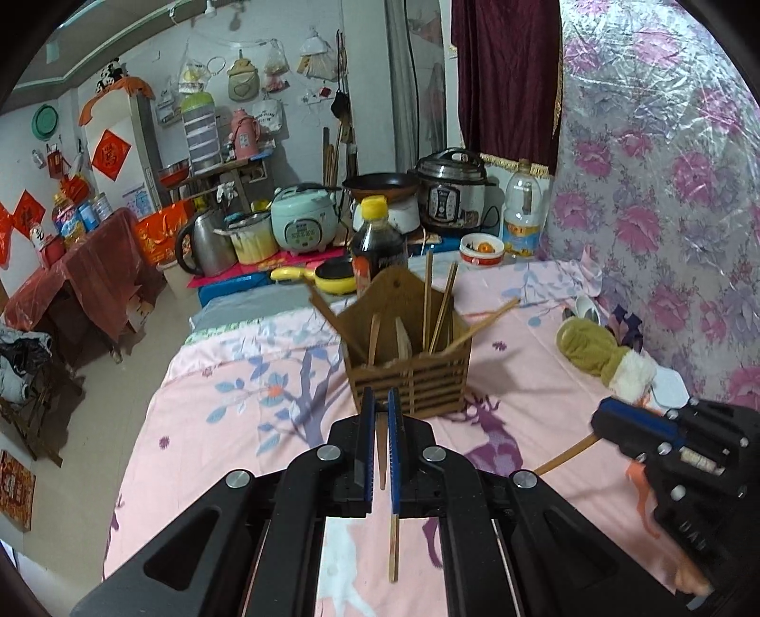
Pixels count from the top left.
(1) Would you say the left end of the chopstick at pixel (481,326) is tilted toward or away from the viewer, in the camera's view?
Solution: away from the viewer
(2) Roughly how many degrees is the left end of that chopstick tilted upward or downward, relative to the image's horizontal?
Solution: 35 deg downward
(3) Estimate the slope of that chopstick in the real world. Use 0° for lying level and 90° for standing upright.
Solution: 51 deg
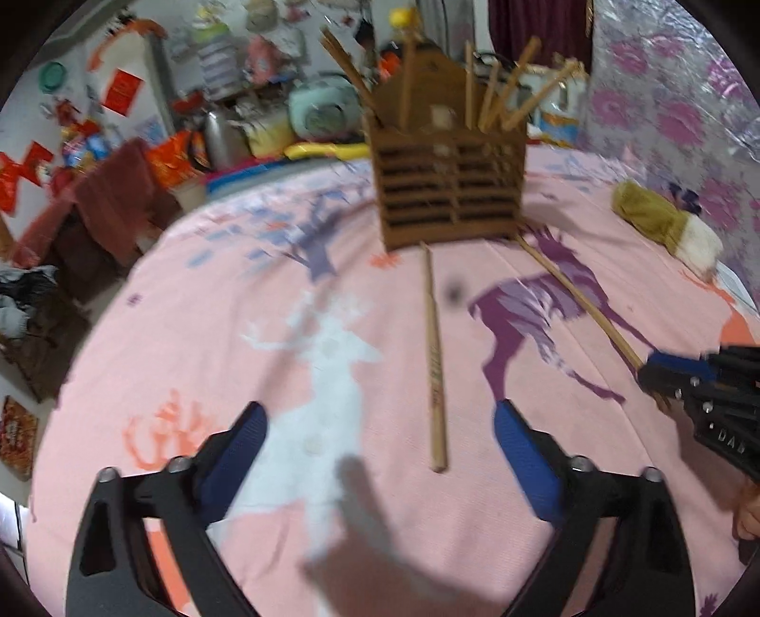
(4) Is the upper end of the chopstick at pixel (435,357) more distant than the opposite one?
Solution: yep
